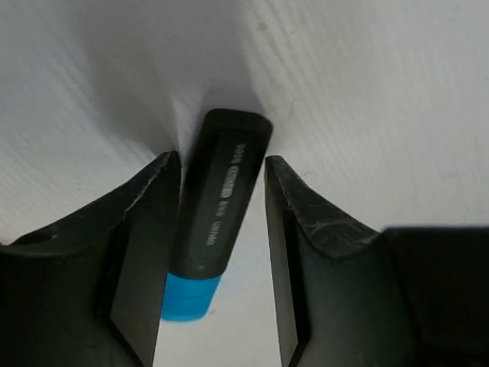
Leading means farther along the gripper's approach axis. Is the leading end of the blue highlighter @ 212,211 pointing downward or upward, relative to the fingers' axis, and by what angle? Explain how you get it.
Ends: upper 238,108; lower 183,325
Axis, lower to upper (right, down, forward): x=0.24, y=-0.83, z=-0.51
Fingers: x=0.00, y=-0.86, z=0.50
Result: 62 degrees up
